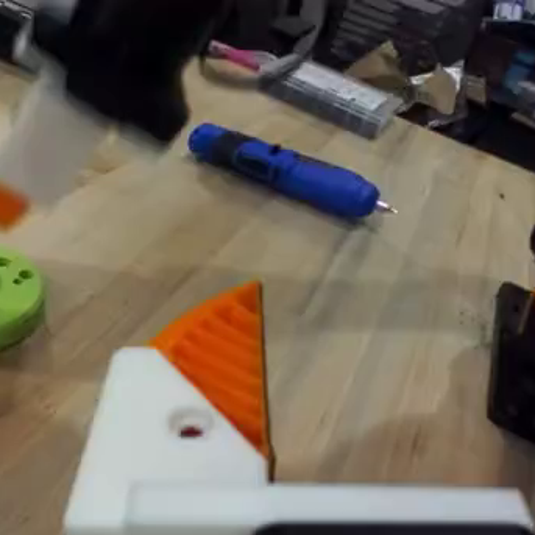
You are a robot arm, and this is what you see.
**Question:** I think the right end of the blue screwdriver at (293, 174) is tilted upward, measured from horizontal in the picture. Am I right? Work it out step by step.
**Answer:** Ends: right (394, 215); left (190, 132)
Result: no

